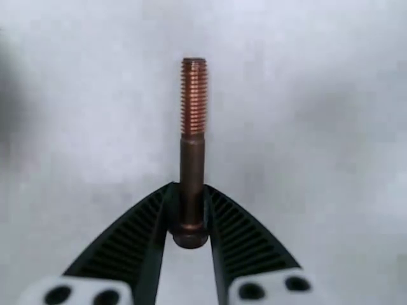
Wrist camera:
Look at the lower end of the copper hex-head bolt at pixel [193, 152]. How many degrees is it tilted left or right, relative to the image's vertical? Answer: left by 2°
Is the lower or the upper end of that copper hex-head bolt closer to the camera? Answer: upper
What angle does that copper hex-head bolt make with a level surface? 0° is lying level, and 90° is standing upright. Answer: 11°
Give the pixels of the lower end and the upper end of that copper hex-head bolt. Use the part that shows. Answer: [190, 248] and [195, 58]
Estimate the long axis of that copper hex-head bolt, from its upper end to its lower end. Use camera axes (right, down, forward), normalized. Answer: [-0.04, 0.96, 0.27]
